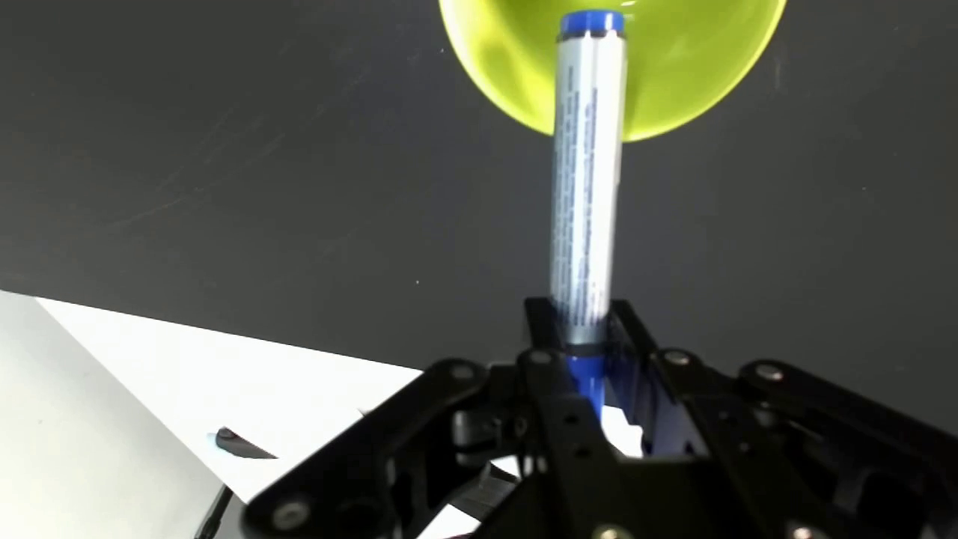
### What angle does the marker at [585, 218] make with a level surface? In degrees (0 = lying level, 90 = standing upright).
31°

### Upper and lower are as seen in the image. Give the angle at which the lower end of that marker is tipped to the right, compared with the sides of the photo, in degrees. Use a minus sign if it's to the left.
-1

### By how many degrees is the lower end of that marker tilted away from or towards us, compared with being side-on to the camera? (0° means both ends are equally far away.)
away from us by 13°

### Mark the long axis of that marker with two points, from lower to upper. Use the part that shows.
[580, 412] and [591, 10]

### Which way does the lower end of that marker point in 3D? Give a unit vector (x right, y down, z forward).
(0.03, 0.96, 0.29)

